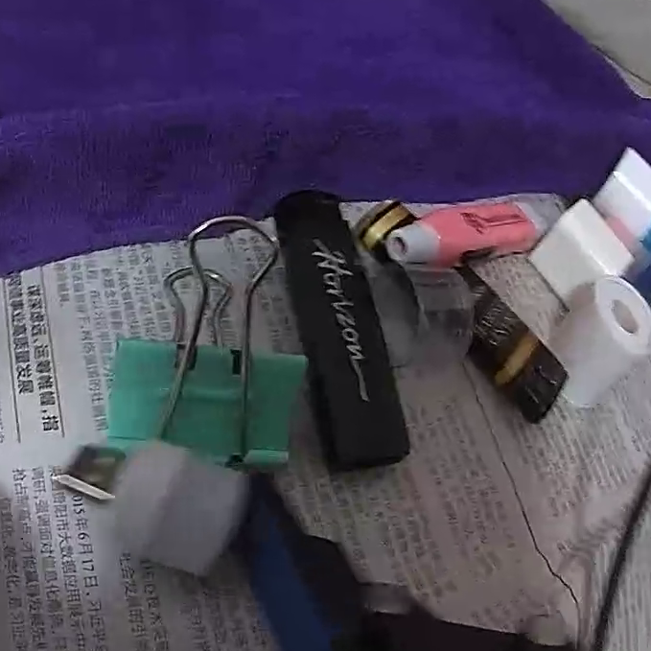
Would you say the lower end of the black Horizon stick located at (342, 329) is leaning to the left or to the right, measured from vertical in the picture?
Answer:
Right.
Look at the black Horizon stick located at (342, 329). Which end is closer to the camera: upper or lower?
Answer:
Lower.
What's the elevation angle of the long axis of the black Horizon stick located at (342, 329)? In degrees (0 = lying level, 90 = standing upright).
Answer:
1°.
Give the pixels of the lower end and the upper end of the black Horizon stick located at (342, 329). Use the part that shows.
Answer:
(372, 469) and (302, 191)
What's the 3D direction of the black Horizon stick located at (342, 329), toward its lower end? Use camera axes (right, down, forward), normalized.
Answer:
x=0.21, y=0.86, z=-0.46
